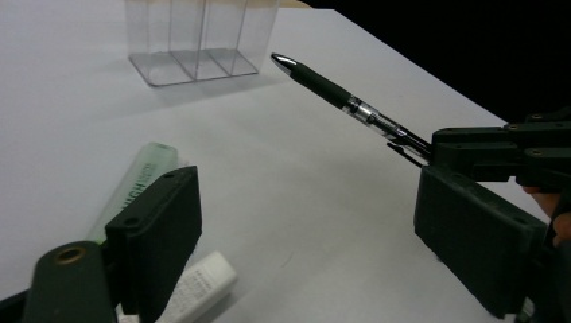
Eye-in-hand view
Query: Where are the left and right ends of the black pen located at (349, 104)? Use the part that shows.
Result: (271, 54) and (431, 157)
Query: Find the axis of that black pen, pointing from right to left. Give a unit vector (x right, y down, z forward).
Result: x=-0.85, y=-0.52, z=-0.07
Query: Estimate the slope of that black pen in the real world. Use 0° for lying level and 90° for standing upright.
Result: 8°
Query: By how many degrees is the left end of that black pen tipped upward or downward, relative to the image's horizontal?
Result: 33° up
